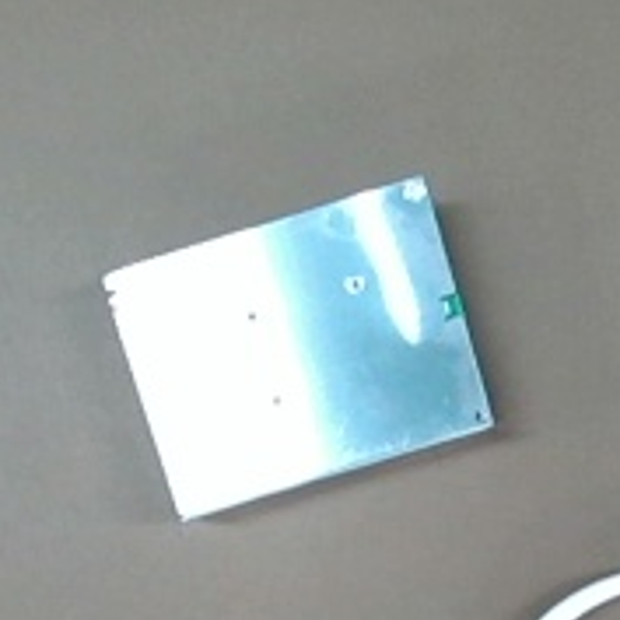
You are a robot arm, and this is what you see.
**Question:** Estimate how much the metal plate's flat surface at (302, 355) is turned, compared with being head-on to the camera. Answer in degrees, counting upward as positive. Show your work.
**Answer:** Normal (right, down, forward): x=-0.08, y=-0.09, z=-0.99
Result: 4

